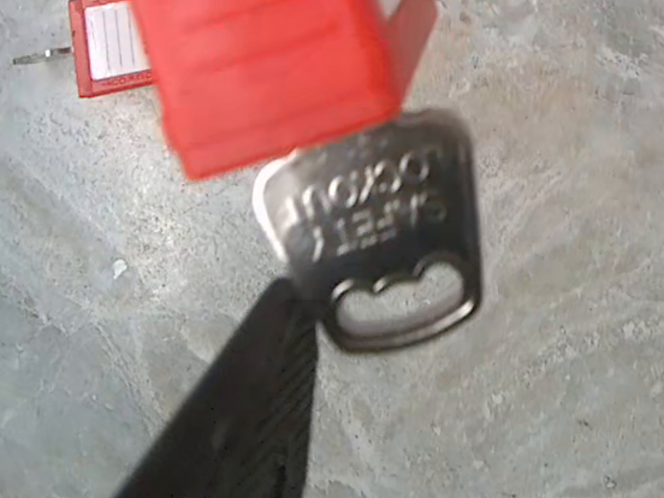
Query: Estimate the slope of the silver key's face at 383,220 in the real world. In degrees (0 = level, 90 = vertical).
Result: 12°
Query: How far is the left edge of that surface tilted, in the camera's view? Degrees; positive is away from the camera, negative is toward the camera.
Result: 0
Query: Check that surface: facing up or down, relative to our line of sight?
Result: down
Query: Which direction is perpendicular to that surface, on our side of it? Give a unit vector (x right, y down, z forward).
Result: x=-0.05, y=0.42, z=-0.91
